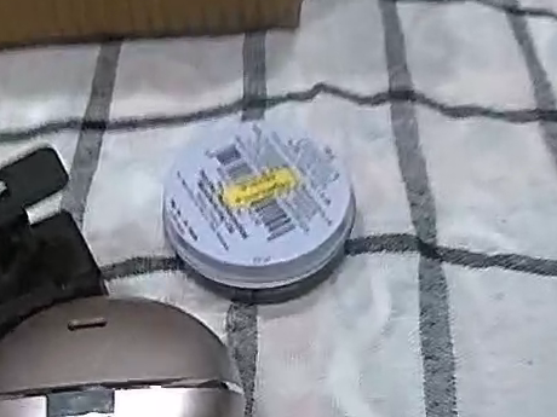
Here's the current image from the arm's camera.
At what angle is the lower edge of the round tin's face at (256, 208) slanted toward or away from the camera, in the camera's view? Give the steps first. Normal (right, down, forward): (-0.02, -0.62, -0.79)
Result: toward the camera by 38°
